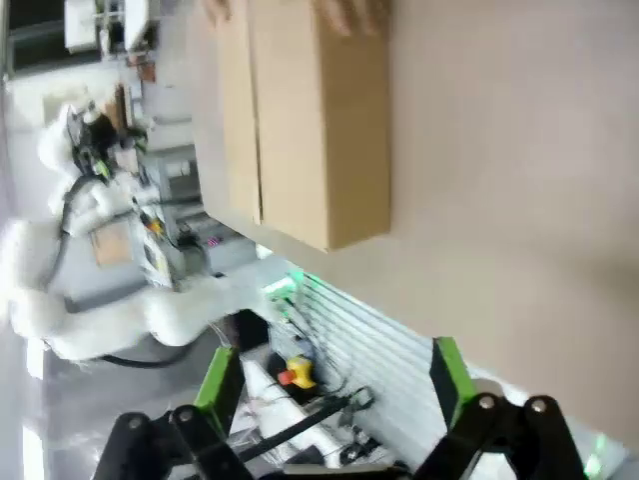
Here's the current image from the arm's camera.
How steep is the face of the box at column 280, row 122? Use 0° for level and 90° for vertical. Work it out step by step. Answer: Normal (right, down, forward): [-0.79, 0.25, -0.56]
Up: [-0.79, 0.26, -0.55]
Result: 1°
